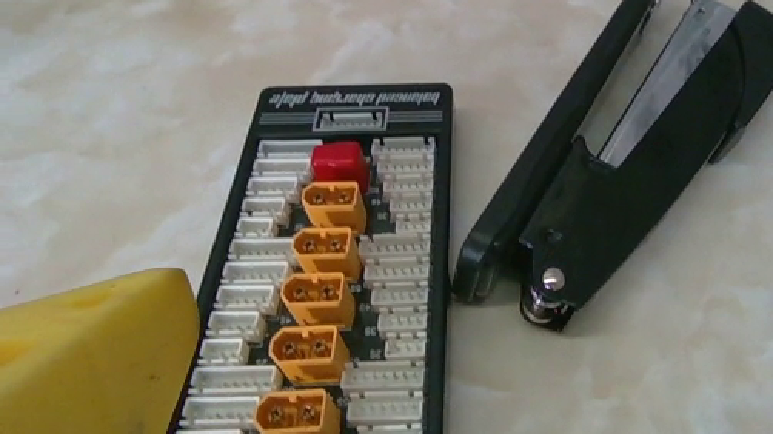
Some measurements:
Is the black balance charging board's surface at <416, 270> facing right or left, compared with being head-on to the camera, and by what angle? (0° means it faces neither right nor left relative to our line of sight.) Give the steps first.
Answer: Normal (right, down, forward): (-0.15, -0.50, -0.86)
Result: 7 degrees left.
